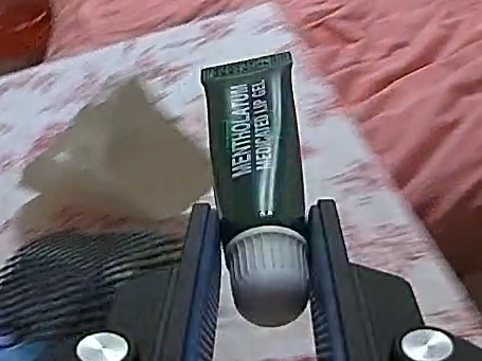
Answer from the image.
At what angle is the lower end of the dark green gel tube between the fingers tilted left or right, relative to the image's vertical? 7° right
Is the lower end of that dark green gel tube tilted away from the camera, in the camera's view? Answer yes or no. no
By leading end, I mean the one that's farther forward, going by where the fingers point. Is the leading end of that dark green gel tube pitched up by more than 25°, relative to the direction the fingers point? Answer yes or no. yes
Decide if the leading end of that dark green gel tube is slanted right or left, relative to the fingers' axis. left
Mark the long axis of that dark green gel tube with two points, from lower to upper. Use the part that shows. (278,326) and (244,56)
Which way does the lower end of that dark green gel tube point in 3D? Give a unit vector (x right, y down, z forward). [0.09, 0.87, -0.49]
